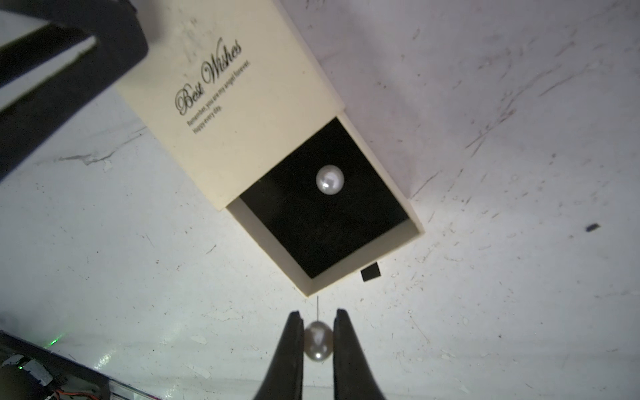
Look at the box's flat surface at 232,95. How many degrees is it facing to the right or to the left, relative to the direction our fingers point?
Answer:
9° to the left.
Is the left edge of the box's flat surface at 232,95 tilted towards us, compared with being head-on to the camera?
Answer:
No.
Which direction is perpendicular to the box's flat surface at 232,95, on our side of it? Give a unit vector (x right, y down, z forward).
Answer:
x=-0.15, y=0.37, z=-0.92
